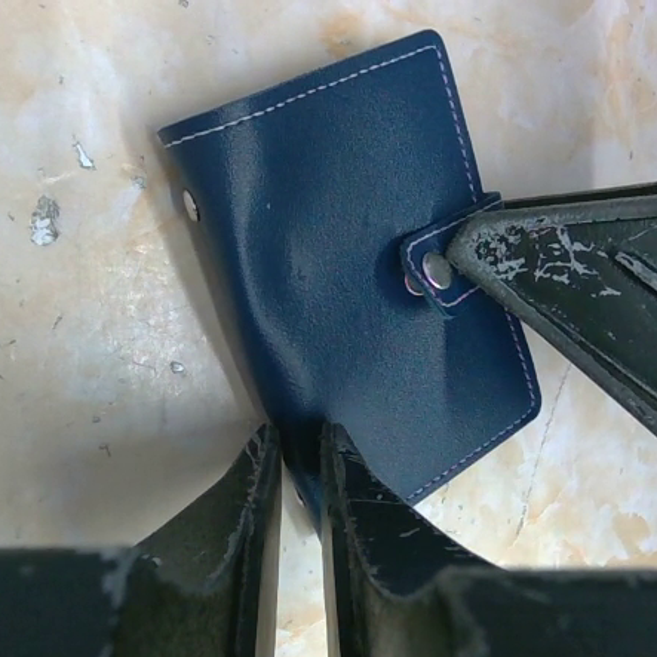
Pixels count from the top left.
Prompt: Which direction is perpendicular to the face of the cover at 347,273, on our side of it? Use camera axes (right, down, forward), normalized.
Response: (0.49, 0.10, -0.86)

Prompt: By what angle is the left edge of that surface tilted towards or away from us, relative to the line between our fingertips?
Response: Towards by 27 degrees

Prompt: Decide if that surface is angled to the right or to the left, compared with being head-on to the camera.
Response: Right

